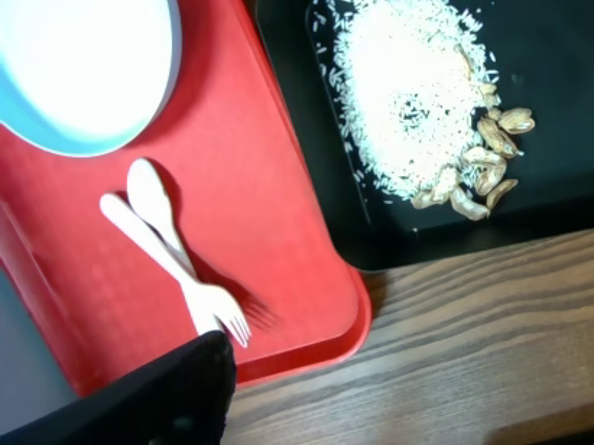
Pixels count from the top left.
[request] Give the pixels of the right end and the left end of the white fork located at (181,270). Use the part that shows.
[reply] (255,337) and (100,197)
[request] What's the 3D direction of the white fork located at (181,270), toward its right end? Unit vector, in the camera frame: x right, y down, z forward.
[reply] [0.72, 0.67, -0.20]
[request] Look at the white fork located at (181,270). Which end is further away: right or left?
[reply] left
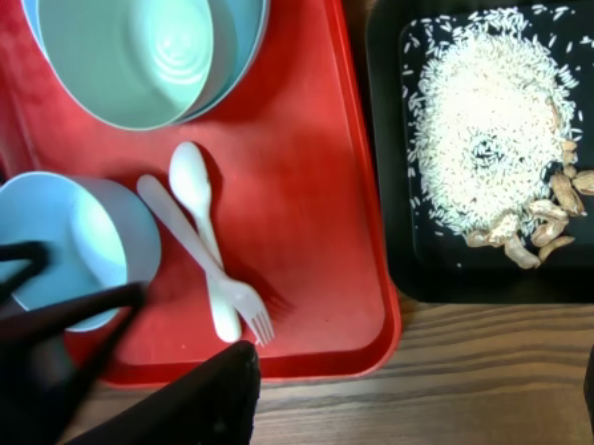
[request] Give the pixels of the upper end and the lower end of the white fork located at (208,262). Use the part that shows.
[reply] (137,179) and (274,338)
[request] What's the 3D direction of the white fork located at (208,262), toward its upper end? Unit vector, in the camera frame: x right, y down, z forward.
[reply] [-0.64, -0.76, 0.14]
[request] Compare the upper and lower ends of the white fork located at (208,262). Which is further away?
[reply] upper
